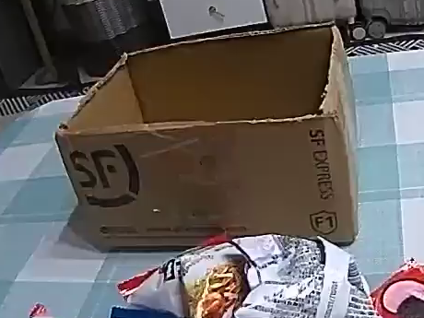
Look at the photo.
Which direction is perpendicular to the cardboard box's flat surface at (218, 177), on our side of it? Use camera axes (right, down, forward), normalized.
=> (-0.23, 0.56, -0.80)
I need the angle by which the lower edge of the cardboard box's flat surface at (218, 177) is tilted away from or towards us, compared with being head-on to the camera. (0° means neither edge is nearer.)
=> 37 degrees away
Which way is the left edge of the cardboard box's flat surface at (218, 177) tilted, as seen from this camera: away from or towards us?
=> away
